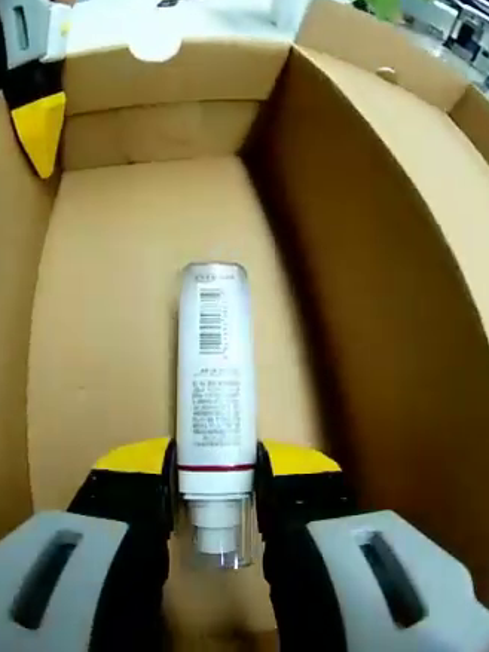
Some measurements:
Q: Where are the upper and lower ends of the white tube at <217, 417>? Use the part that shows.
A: <213, 264> and <218, 568>
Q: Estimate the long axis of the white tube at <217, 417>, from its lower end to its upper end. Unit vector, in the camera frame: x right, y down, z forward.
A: [-0.05, -0.96, 0.26]
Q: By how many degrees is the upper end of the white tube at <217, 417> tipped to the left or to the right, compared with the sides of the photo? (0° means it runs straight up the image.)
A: left by 1 degree
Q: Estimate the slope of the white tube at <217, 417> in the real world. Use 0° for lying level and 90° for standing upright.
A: 6 degrees
